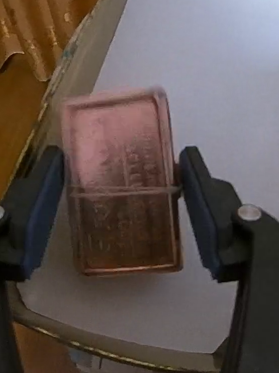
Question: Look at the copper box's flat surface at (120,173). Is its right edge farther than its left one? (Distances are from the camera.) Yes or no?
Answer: no

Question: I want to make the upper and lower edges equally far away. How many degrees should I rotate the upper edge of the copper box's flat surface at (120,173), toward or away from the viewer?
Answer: turn it away from the viewer by 7°

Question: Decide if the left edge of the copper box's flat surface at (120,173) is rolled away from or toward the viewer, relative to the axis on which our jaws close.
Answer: away from the viewer

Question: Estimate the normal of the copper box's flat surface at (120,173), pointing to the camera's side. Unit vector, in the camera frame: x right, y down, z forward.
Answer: (-0.12, 0.16, -0.98)

